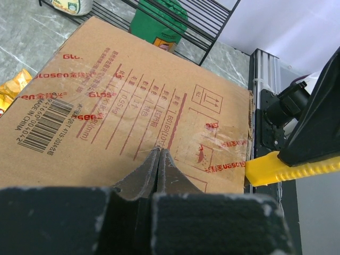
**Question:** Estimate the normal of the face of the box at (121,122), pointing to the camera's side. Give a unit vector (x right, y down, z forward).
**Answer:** [0.32, -0.42, -0.85]

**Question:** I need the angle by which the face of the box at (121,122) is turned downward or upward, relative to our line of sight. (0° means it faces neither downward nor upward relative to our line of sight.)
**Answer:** Up by 26°.

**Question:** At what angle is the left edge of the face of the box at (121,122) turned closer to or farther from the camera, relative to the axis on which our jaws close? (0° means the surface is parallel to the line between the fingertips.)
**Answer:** Closer by 19°.

